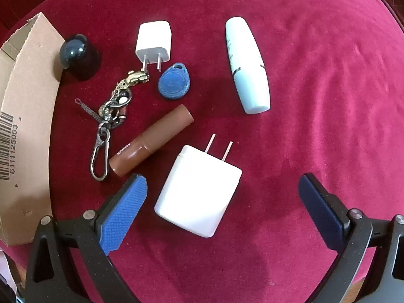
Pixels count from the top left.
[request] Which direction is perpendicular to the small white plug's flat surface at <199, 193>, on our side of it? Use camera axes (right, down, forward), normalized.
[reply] (-0.11, -0.09, -0.99)
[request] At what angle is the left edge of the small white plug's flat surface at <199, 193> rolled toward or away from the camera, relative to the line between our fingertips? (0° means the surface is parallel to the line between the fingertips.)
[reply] toward by 1 deg
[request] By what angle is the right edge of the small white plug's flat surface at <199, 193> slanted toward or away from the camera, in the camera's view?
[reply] toward by 7 deg
